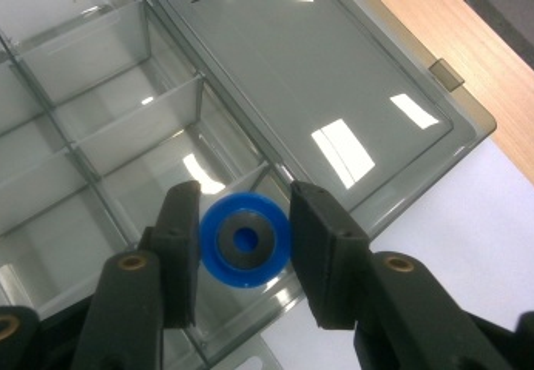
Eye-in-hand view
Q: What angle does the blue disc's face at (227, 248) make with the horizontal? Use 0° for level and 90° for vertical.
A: 16°
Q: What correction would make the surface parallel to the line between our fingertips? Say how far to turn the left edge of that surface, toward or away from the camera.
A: turn it 4° toward the camera
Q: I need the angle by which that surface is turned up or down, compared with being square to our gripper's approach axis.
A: 20° up
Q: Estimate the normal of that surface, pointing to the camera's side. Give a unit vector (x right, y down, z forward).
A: (0.10, -0.03, -1.00)
